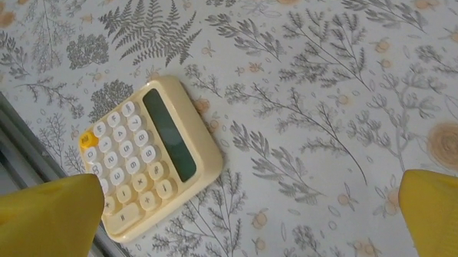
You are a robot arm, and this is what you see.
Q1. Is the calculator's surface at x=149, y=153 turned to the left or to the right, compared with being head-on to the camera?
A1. To the left.

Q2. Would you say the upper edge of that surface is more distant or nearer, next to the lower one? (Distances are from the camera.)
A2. More distant.

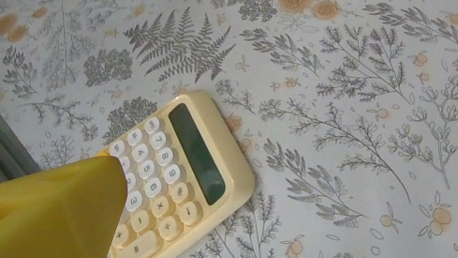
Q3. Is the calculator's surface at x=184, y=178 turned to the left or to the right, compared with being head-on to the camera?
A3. To the left.

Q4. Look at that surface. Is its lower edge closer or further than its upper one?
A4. Closer.

